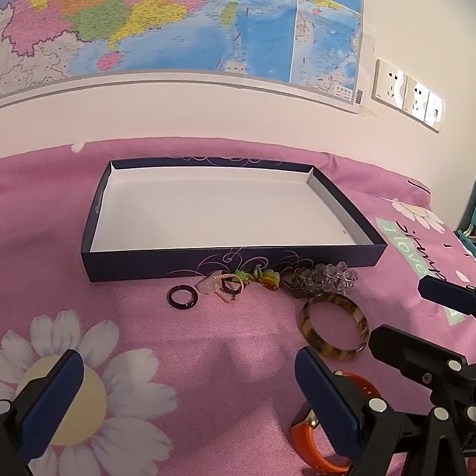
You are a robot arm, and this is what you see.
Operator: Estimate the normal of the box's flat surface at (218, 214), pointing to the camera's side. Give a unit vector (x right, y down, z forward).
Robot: [0.18, -0.77, -0.61]
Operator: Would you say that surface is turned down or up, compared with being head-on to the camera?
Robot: Up.
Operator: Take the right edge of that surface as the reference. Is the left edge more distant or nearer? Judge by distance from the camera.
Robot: Nearer.
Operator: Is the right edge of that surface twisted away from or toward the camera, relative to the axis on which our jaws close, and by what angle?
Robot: 2° away from the camera.
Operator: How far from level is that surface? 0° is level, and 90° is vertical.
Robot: 2°.
